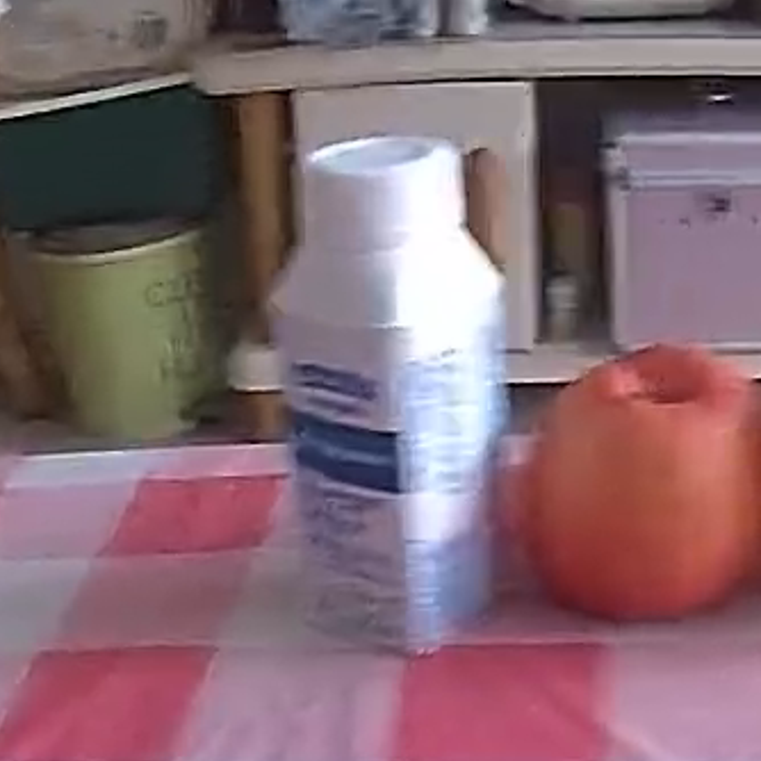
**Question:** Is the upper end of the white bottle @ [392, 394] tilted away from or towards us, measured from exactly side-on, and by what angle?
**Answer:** Towards by 20 degrees

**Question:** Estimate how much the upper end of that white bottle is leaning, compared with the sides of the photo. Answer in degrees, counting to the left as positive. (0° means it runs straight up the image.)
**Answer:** 3

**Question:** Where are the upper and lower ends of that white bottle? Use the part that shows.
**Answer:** [380, 138] and [406, 651]

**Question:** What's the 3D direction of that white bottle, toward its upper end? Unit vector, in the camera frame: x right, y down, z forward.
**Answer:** x=-0.05, y=-0.95, z=-0.31

